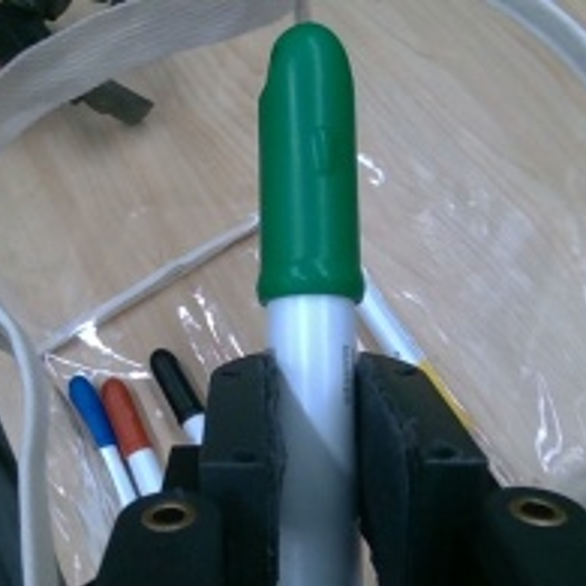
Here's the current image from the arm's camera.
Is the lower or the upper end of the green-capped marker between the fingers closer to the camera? lower
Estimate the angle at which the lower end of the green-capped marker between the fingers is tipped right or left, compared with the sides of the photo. right by 2°
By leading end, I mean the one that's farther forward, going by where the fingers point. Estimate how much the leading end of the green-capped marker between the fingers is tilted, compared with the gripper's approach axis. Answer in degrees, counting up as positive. 65
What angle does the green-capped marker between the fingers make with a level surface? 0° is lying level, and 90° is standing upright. 12°
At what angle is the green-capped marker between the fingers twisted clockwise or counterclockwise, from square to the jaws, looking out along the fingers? counterclockwise by 2°
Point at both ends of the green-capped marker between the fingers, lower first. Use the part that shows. (316, 303) and (305, 22)
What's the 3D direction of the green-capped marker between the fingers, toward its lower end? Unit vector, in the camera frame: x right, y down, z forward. x=0.04, y=0.97, z=-0.23
